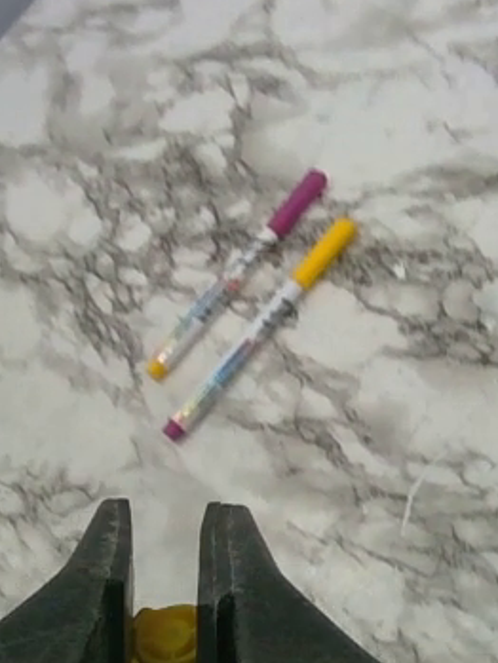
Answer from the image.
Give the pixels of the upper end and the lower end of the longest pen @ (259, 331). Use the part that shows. (351, 221) and (170, 438)
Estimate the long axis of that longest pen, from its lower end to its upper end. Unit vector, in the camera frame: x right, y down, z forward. x=0.63, y=-0.76, z=0.13
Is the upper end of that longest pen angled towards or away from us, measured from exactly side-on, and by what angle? 8 deg away from us
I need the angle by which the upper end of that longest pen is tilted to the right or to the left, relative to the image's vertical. 40 deg to the right
